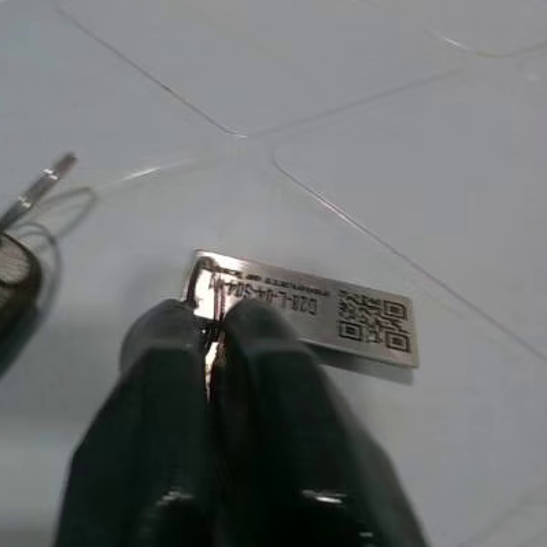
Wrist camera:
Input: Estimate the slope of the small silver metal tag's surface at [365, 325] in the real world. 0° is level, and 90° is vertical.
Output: 4°
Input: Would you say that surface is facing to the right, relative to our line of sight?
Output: yes
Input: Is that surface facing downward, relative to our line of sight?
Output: no
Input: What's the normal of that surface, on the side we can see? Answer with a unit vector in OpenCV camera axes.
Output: (0.25, -0.61, -0.75)
